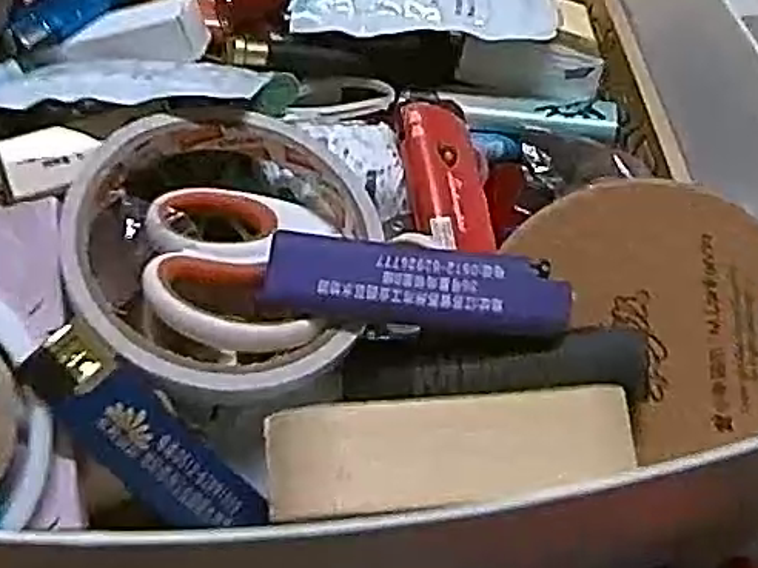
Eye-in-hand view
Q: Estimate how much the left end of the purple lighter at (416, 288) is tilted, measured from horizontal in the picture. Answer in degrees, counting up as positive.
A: 6
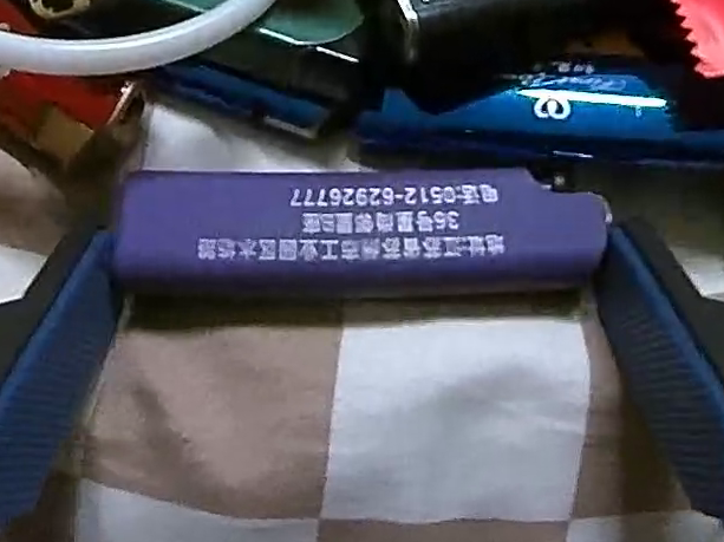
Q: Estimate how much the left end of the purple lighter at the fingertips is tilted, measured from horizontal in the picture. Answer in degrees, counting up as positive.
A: 0
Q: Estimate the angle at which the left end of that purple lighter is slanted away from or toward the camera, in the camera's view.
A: Toward by 4°.
